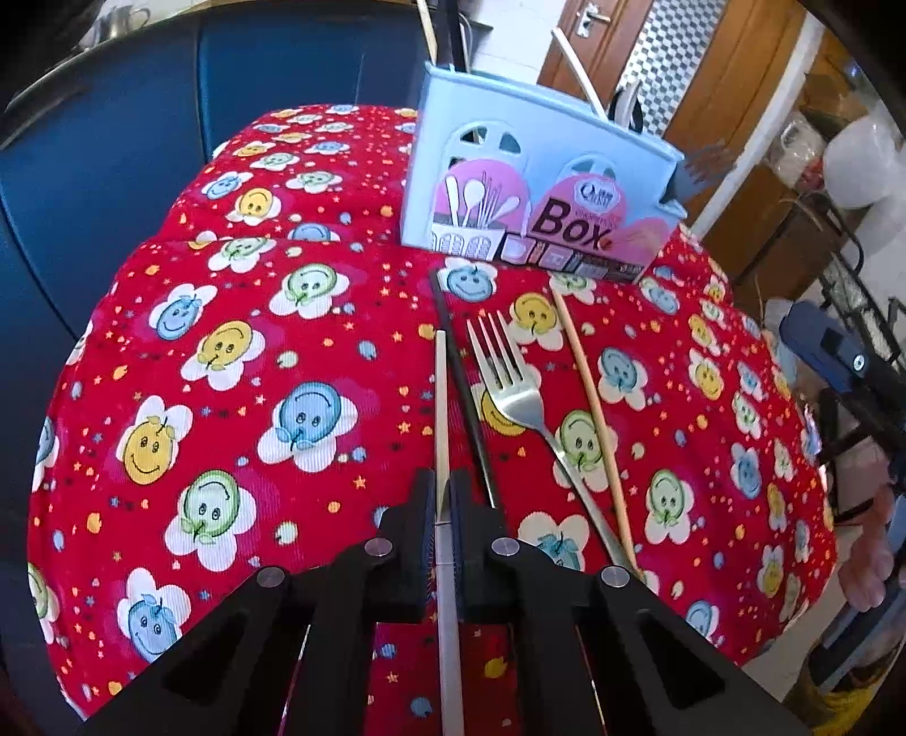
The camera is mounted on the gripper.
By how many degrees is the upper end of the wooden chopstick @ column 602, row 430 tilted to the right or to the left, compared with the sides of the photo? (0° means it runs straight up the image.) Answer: 15° left.
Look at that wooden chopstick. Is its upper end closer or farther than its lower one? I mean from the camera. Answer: Farther.
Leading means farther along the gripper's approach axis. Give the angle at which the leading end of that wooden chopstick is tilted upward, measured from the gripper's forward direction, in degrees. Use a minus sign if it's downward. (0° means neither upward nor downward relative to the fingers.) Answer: 46
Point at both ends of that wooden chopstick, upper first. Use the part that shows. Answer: column 554, row 288 and column 631, row 575
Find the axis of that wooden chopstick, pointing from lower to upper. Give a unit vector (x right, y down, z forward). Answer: [-0.11, -0.85, 0.52]
